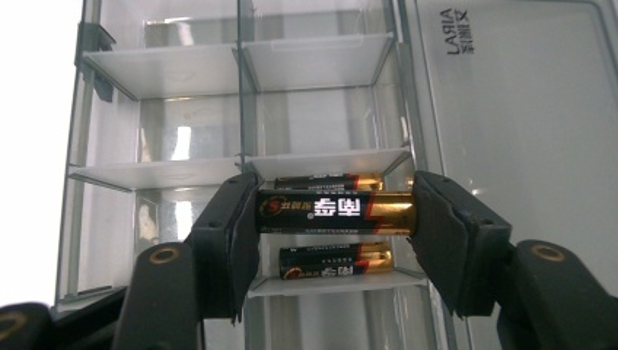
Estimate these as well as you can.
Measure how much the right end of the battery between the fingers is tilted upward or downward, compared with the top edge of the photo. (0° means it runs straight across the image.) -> Down by 1°
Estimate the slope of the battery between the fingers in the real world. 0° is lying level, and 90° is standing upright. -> 0°
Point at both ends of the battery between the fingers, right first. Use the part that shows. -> (414, 214) and (256, 210)
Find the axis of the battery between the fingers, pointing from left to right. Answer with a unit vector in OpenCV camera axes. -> x=1.00, y=0.02, z=-0.01
